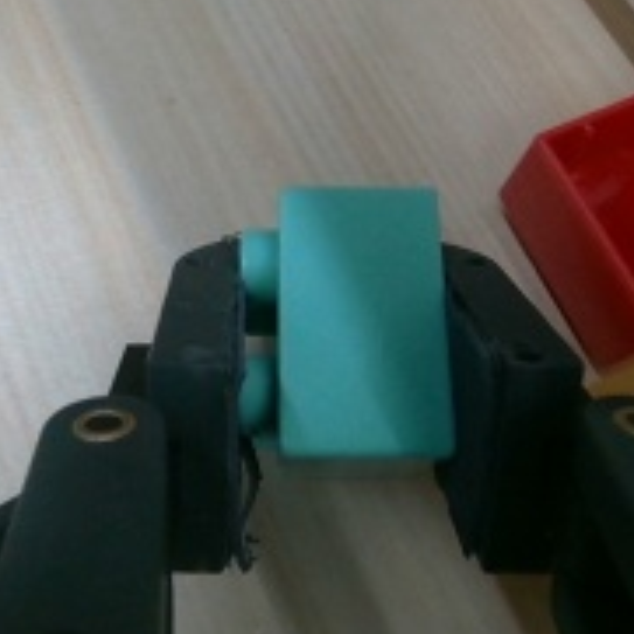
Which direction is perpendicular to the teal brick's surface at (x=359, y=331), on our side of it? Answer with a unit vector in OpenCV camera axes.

x=0.04, y=-0.28, z=-0.96

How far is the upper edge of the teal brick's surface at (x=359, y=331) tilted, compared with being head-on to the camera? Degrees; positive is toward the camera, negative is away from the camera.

-15

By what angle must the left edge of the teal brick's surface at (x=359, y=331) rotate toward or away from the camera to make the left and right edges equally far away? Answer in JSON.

{"turn": "away", "degrees": 5}

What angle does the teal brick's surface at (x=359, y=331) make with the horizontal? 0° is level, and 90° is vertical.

2 deg

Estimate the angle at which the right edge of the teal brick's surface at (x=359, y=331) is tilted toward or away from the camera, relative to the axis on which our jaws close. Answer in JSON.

{"direction": "toward", "degrees": 2}

